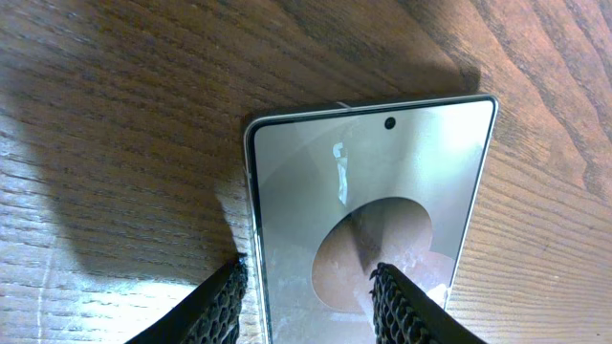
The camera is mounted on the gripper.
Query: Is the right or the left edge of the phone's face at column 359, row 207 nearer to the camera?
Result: Left.
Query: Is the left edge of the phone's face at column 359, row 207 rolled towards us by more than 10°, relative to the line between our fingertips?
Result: Yep.
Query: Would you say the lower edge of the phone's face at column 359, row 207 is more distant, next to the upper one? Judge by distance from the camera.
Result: Yep.
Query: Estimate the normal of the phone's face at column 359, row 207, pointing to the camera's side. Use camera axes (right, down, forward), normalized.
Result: [0.30, 0.41, -0.86]
